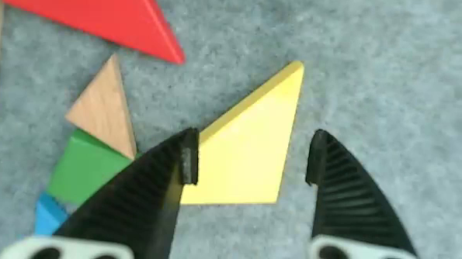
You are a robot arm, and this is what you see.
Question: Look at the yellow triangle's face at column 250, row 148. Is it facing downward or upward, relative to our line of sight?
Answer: downward

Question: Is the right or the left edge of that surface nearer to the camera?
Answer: the left edge

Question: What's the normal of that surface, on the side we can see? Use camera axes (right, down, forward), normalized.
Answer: (0.08, 0.54, -0.83)

